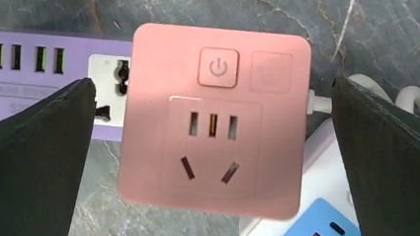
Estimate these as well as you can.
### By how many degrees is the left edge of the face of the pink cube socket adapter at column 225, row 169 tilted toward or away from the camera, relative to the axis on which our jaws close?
4 deg away from the camera

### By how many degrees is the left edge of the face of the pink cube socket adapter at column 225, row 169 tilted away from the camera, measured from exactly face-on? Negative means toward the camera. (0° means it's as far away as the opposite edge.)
3

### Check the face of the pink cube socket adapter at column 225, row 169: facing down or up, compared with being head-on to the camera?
down

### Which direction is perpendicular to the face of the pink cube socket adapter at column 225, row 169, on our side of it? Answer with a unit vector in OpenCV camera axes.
x=-0.09, y=0.09, z=-0.99

